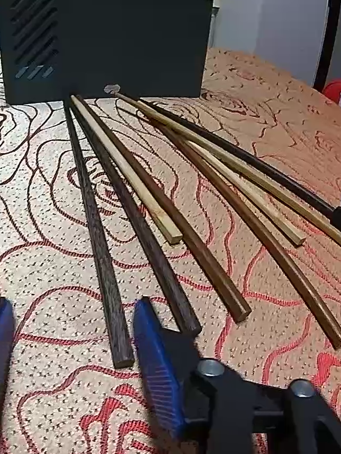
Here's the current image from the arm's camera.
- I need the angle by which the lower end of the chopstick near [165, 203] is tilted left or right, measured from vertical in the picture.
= Right by 37 degrees.
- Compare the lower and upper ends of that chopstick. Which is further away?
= Upper.
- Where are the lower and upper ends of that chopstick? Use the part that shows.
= [246, 318] and [74, 94]
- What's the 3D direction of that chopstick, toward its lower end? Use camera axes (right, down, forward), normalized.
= [0.47, 0.65, -0.59]
